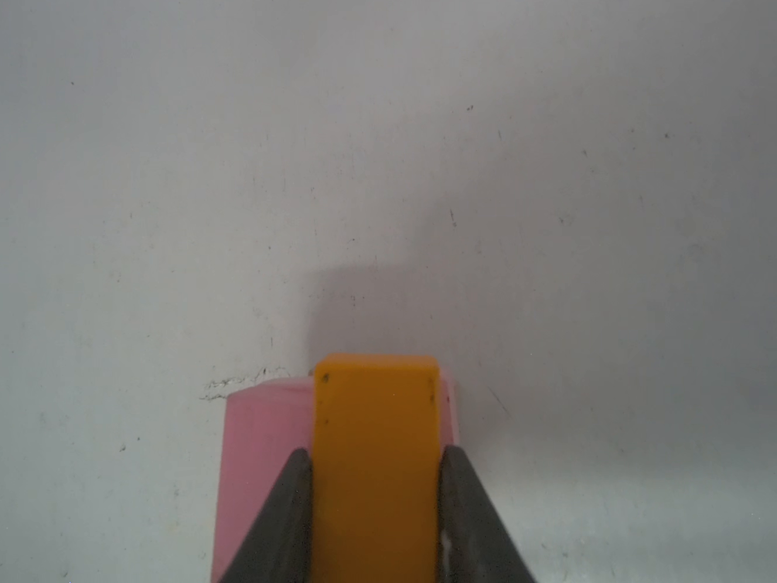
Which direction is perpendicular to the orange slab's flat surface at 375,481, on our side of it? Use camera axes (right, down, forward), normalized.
(-0.03, -0.09, -1.00)
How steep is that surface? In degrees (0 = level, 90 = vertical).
9°
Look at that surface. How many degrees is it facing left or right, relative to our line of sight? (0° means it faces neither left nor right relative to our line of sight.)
left by 4°
